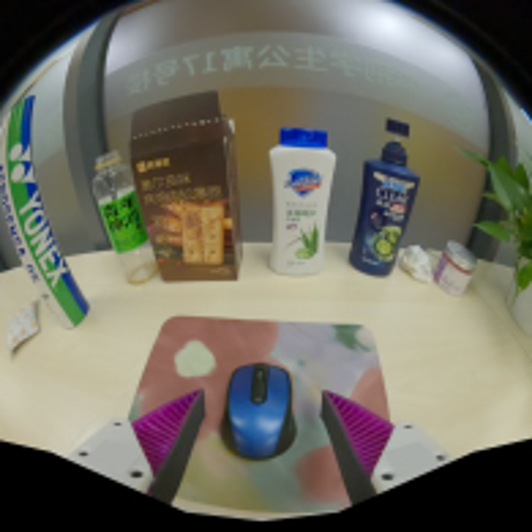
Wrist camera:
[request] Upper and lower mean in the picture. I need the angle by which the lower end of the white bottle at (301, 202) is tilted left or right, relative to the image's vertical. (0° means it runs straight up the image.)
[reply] Left by 3°
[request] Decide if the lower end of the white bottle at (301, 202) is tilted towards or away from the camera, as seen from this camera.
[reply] Away
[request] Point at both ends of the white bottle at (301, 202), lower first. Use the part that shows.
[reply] (295, 275) and (304, 130)
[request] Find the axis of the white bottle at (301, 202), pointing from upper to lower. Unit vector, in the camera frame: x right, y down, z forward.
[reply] x=0.00, y=0.83, z=0.56
